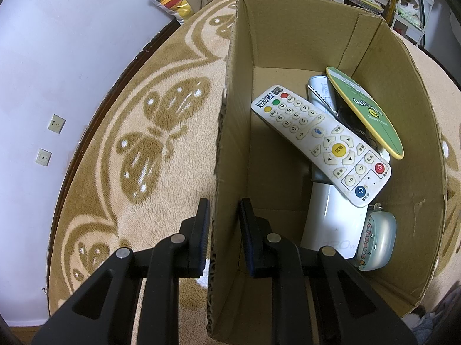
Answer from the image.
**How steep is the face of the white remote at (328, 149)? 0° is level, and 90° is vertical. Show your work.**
Normal (right, down, forward): x=-0.50, y=-0.39, z=-0.78
Up: x=-0.23, y=-0.22, z=-0.95
Result: 21 degrees

